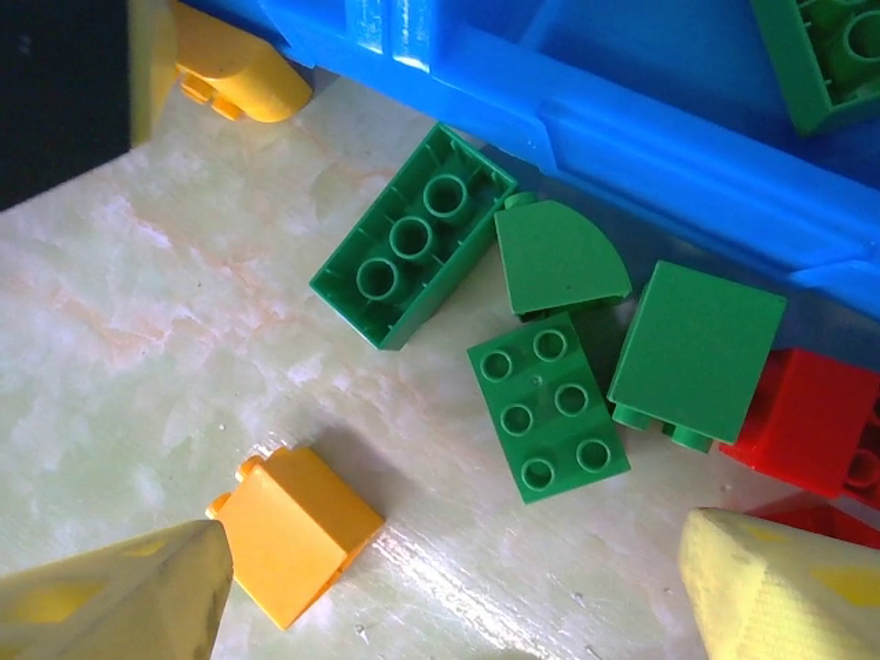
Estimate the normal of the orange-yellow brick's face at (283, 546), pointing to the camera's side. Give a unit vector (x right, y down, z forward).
[-0.21, -0.07, -0.97]

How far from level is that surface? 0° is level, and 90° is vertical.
2°

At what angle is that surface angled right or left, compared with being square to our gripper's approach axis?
Left by 13°

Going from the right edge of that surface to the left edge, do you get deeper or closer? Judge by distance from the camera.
Deeper

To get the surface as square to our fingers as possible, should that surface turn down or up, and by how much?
Turn it down by 29°

